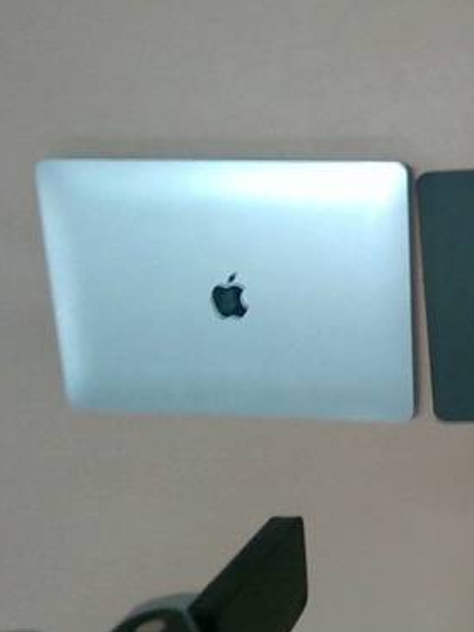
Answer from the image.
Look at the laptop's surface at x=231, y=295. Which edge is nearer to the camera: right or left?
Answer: Right.
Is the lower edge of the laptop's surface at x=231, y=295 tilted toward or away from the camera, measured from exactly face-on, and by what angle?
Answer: Away by 14 degrees.
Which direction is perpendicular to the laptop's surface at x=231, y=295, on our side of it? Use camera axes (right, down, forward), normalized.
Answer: [-0.47, 0.23, -0.85]
